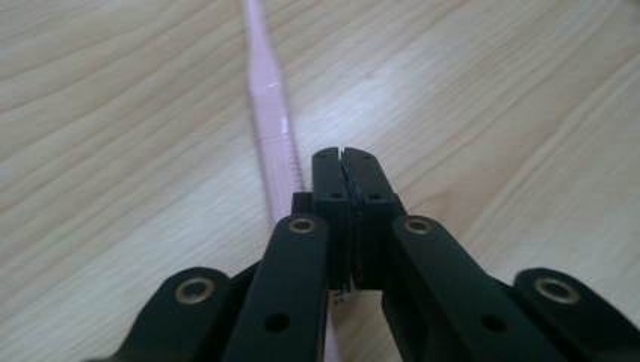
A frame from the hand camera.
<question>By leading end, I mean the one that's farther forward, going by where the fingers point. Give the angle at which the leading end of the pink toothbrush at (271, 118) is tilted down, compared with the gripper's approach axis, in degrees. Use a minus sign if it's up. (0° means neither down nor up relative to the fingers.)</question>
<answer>-56</answer>
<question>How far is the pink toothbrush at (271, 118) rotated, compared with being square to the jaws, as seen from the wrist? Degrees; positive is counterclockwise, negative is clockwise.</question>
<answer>13</answer>
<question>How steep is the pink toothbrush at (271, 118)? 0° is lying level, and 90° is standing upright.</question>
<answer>1°</answer>
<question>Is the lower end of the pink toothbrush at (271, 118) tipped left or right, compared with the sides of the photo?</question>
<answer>right</answer>
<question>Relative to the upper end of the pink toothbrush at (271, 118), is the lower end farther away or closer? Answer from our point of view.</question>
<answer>closer</answer>
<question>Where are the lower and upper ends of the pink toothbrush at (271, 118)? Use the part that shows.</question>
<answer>(289, 222) and (252, 0)</answer>
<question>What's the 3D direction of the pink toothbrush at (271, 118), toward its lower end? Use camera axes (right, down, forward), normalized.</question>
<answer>[0.19, 0.94, -0.28]</answer>
